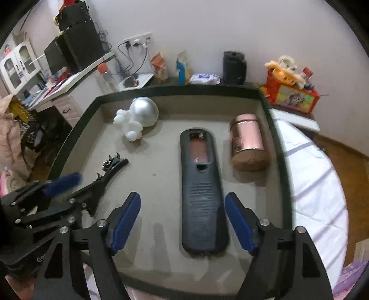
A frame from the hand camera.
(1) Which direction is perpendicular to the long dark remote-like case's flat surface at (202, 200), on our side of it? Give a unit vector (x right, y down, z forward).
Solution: (-0.15, -0.55, -0.82)
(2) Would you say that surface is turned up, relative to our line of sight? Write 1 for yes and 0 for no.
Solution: 1
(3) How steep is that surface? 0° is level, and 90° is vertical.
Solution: 3°.
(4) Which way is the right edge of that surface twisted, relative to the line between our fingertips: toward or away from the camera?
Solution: Toward the camera.
